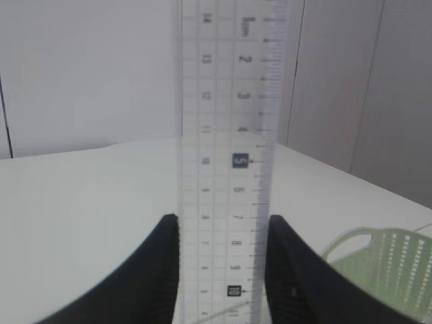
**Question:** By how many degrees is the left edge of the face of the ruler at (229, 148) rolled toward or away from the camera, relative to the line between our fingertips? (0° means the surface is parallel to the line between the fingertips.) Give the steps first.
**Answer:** Normal (right, down, forward): (-0.04, 0.41, -0.91)
Line between the fingertips: (1.00, 0.01, -0.01)
Result: 2 deg away

